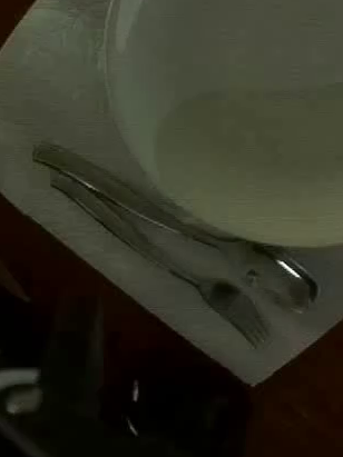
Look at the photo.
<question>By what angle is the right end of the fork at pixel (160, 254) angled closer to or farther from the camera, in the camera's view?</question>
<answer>8 degrees farther.</answer>
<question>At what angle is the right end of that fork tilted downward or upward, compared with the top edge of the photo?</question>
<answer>35 degrees down.</answer>
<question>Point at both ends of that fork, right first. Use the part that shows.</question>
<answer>(270, 333) and (50, 176)</answer>
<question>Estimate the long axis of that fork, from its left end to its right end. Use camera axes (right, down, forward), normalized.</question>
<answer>(0.81, 0.58, 0.12)</answer>
